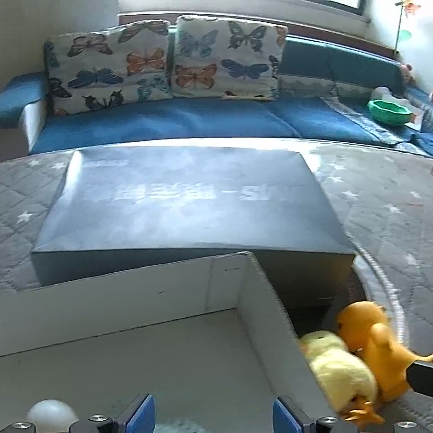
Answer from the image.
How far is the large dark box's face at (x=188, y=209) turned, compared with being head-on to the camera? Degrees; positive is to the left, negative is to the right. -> -4
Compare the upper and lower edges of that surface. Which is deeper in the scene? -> The upper edge.
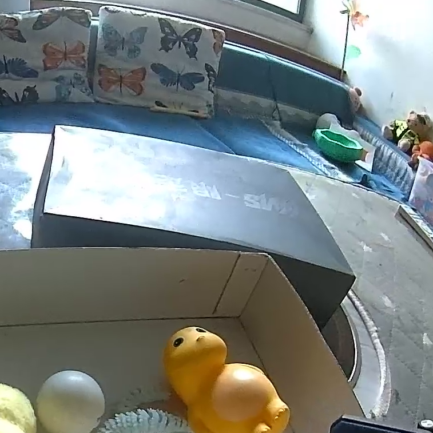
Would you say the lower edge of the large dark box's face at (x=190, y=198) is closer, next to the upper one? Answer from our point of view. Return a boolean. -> True
